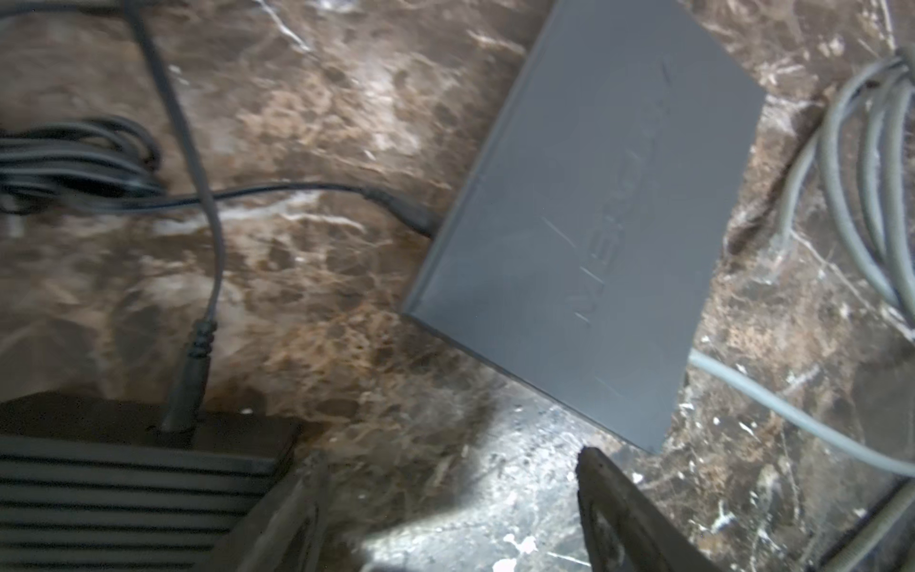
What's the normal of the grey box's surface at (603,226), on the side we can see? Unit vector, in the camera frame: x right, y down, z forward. x=0.29, y=-0.08, z=-0.95
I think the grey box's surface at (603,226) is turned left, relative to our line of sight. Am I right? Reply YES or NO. NO
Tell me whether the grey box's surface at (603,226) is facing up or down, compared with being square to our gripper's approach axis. Up
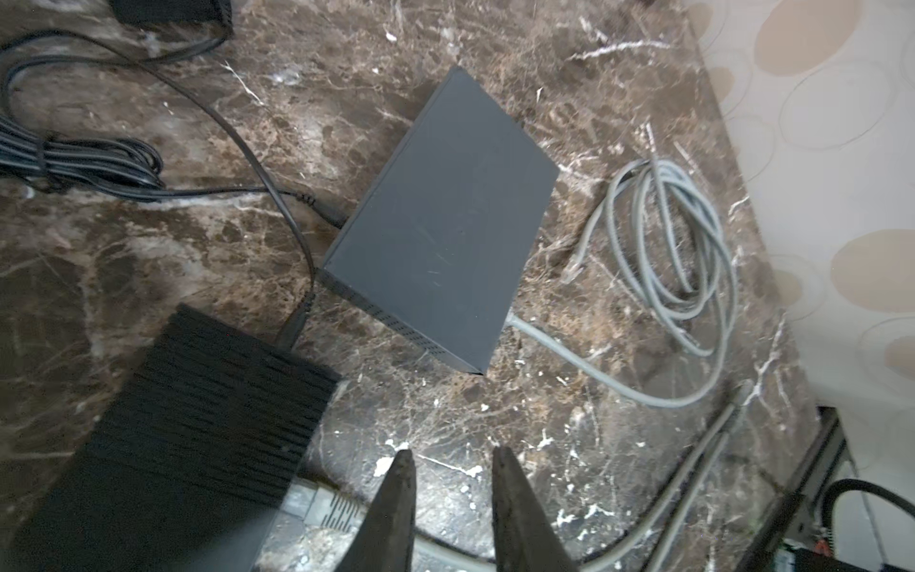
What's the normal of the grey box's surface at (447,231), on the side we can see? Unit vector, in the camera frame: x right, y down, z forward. x=0.48, y=-0.19, z=-0.85
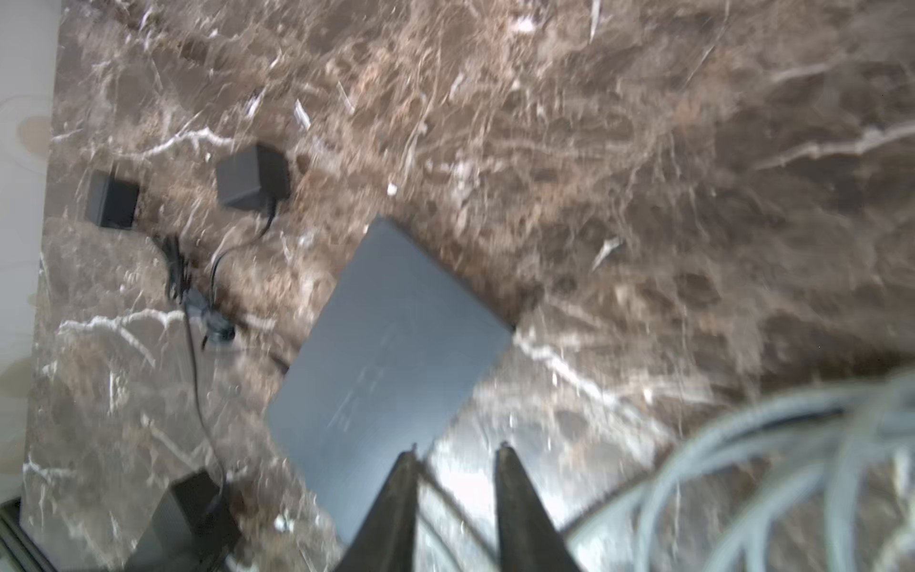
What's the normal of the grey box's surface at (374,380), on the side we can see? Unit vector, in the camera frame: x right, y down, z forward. x=-0.39, y=-0.01, z=-0.92
